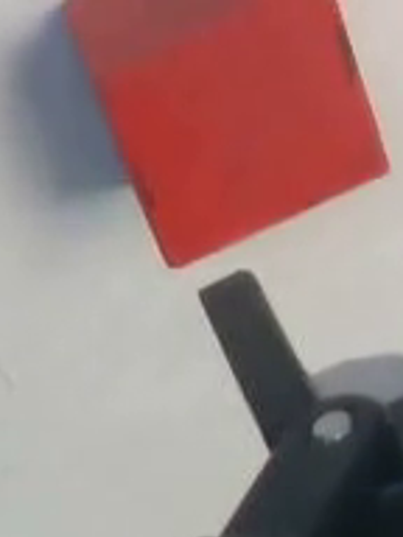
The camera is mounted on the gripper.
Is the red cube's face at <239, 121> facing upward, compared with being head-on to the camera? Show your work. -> Normal (right, down, forward): (0.20, 0.38, -0.90)
Result: no
